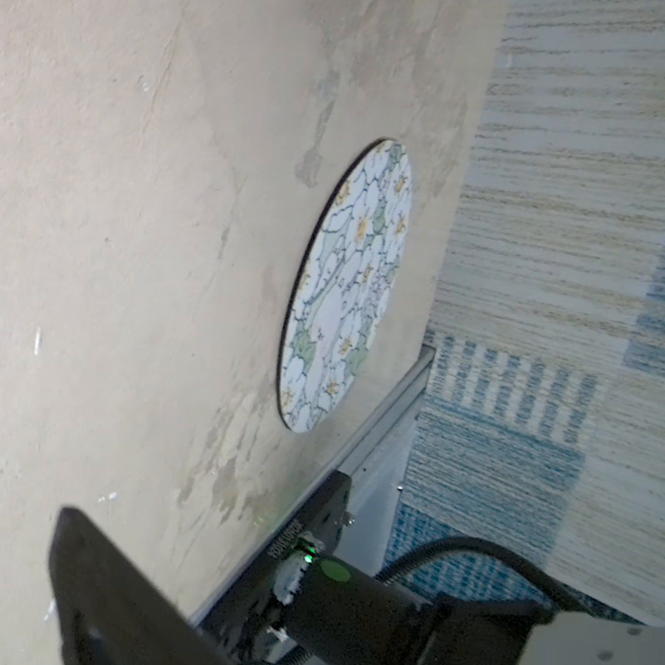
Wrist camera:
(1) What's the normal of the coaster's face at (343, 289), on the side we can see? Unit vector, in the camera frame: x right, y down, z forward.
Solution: x=0.92, y=0.31, z=-0.24
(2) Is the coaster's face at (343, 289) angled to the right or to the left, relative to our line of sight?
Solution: To the right
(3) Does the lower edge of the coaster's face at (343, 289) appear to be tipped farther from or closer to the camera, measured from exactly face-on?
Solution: Farther from the camera
